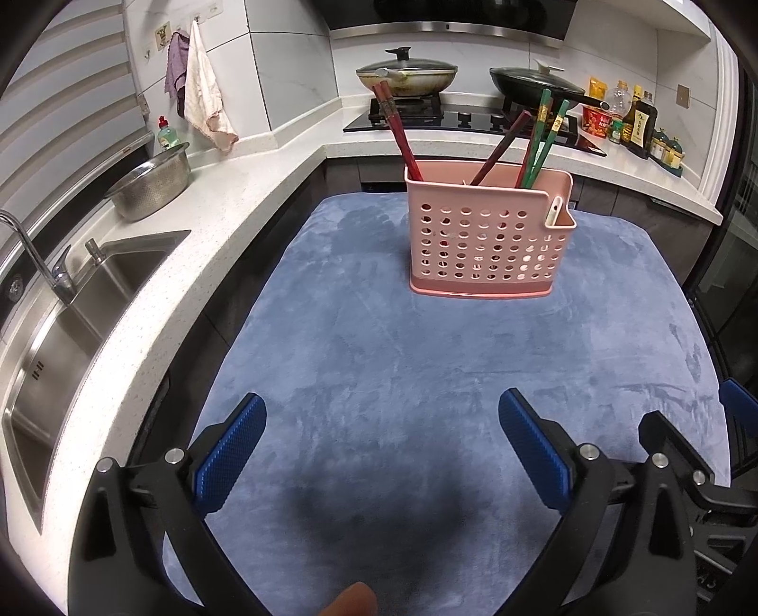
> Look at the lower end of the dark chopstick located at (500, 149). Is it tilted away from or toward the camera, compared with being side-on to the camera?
away
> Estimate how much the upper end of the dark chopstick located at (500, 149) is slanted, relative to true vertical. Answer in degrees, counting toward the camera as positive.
4
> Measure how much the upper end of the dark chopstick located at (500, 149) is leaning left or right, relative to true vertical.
27° right
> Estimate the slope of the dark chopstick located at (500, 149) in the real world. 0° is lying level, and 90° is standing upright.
62°
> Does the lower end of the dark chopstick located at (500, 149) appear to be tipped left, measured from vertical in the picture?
yes
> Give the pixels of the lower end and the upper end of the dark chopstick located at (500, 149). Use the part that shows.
(472, 186) and (529, 111)
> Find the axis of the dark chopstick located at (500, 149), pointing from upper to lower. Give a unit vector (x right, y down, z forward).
[-0.31, 0.41, 0.86]
